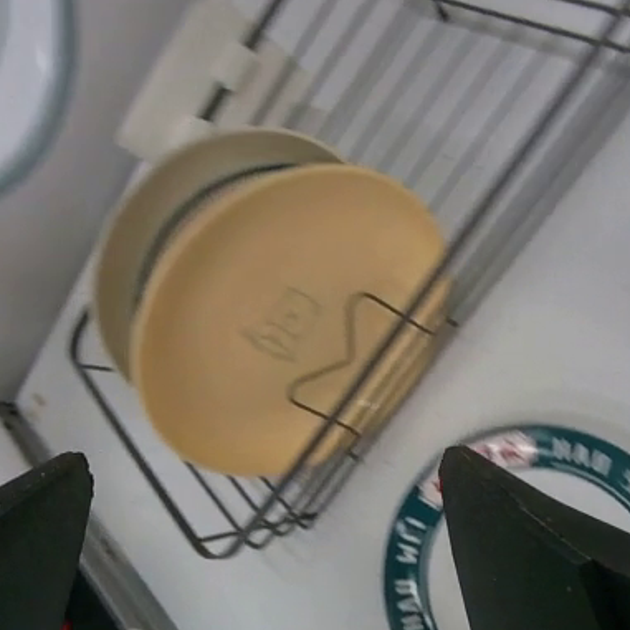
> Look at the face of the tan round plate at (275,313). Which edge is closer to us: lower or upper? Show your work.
Normal (right, down, forward): x=0.40, y=0.40, z=-0.83
Result: upper
